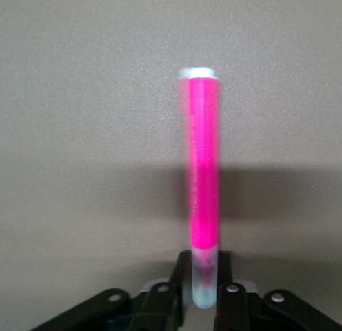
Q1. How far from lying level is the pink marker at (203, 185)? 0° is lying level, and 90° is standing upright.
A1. 1 degree

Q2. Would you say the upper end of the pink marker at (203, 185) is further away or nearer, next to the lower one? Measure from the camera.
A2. Nearer

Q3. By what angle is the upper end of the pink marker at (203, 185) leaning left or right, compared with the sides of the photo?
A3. Left by 1 degree

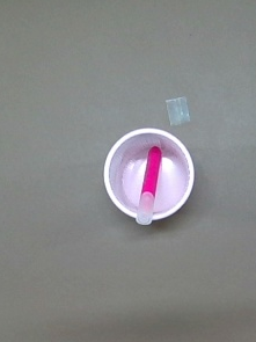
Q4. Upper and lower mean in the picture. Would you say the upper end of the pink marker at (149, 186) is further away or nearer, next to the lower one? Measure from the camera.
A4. Further away

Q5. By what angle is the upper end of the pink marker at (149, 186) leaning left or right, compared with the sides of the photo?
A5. Right by 10 degrees

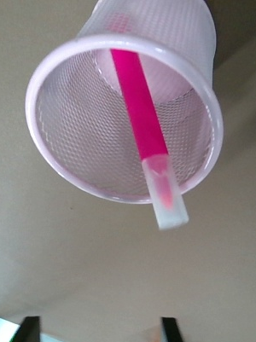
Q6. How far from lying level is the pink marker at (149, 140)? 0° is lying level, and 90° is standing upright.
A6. 55 degrees

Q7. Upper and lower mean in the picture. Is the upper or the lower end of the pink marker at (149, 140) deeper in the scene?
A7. The upper end

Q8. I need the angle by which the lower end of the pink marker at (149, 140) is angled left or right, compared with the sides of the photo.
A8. Right by 16 degrees

